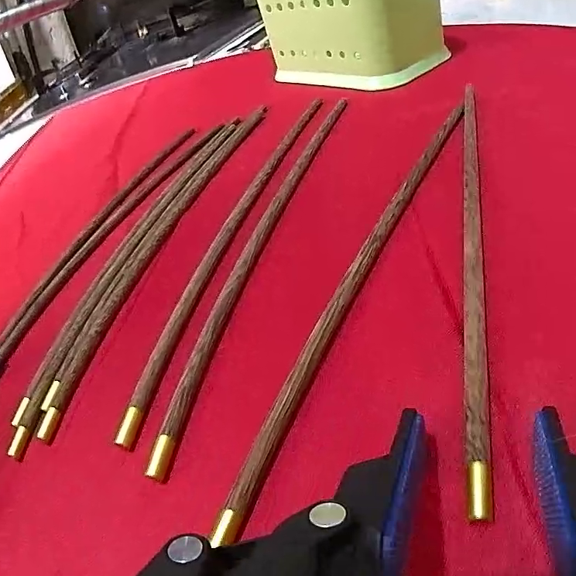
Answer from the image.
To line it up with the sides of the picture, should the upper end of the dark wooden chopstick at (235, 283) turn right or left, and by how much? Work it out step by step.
Ends: upper (344, 100); lower (154, 479)
Result: turn it left by 27°
